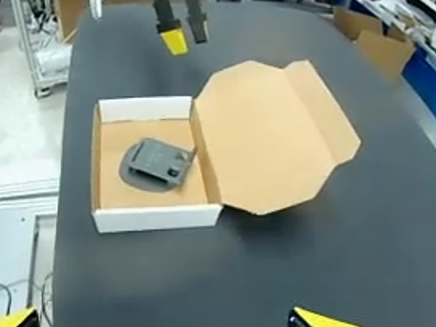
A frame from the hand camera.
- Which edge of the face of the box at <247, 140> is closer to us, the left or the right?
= right
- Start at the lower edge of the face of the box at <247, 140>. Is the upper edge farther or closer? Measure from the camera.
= farther
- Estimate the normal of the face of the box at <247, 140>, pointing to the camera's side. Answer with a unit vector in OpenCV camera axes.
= (-0.23, -0.57, -0.79)
